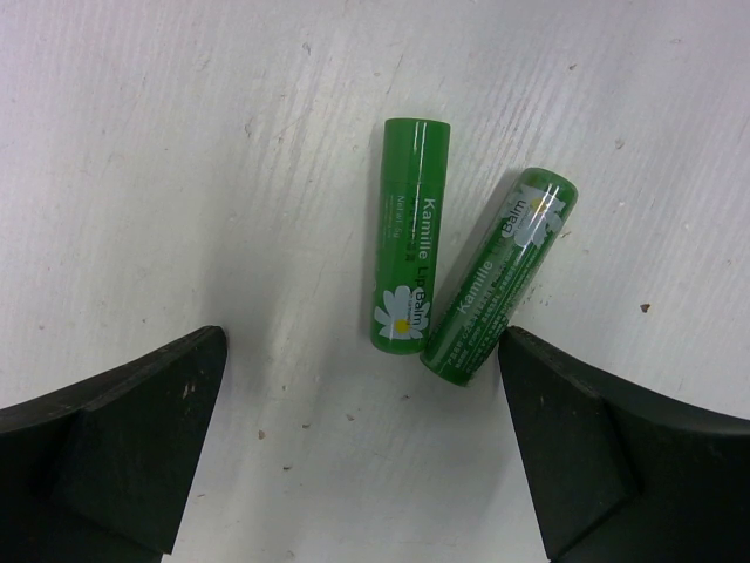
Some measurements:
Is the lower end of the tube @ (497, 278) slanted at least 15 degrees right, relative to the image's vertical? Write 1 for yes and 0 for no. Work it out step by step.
Ends: lower (443, 378); upper (553, 172)
Result: 0

